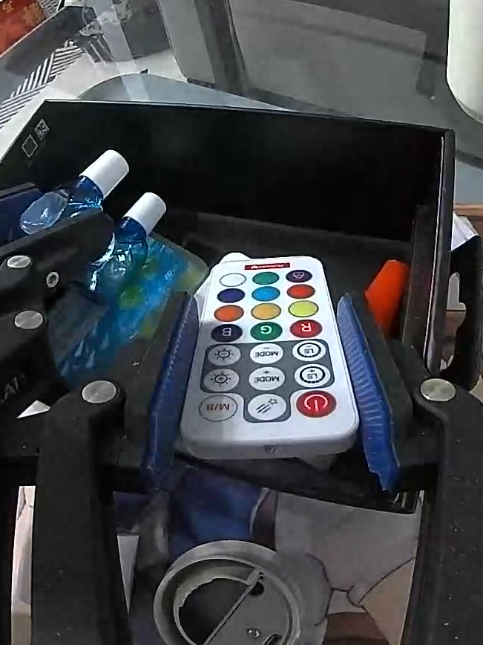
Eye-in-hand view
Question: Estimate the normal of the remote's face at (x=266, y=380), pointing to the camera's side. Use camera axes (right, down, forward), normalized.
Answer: x=-0.12, y=-0.75, z=-0.65

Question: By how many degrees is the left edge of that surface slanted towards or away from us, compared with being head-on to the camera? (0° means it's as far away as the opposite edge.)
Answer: 7° away

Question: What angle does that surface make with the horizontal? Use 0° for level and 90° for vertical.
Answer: 25°

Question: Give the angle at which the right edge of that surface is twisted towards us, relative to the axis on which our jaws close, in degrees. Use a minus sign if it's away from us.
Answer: 6

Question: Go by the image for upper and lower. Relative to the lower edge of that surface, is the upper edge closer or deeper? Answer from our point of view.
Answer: deeper

